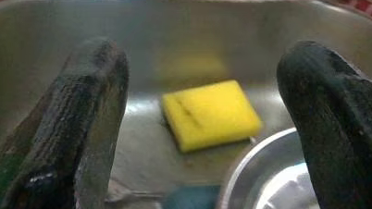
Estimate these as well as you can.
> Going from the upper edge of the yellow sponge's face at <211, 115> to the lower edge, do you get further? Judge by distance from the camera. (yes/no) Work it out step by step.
Normal (right, down, forward): (0.17, -0.53, -0.83)
Result: no
